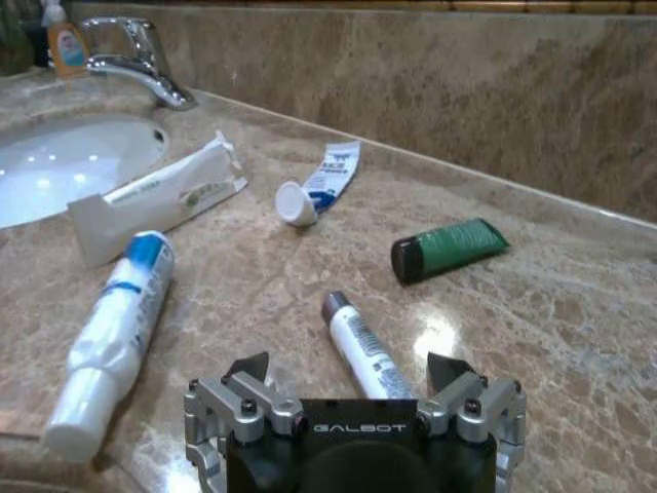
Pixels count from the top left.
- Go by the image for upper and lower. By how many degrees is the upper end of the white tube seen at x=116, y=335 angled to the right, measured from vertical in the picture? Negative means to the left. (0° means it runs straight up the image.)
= 24
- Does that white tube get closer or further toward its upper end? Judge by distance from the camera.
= Further
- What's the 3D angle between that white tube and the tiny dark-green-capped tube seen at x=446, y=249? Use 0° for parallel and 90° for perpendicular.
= 74°
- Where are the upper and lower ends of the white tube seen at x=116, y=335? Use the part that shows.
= x=160, y=233 and x=62, y=458
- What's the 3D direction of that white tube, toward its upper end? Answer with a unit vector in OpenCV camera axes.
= (-0.07, -0.59, 0.81)
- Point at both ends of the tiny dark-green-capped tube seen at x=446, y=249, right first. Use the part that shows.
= x=505, y=229 and x=392, y=266
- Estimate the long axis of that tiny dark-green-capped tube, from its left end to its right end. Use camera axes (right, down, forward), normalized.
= (0.94, -0.21, 0.27)
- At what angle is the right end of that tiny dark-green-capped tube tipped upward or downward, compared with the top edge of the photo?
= 18° up
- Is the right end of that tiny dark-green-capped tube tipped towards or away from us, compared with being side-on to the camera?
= Away
